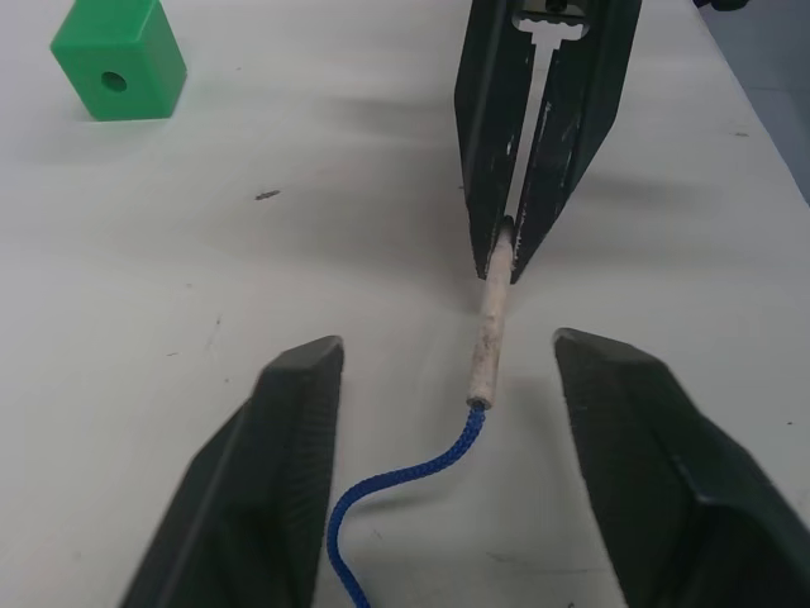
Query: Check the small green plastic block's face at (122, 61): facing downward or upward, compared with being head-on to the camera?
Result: Downward.
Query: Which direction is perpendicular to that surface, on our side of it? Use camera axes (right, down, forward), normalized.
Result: (0.05, 0.84, -0.54)
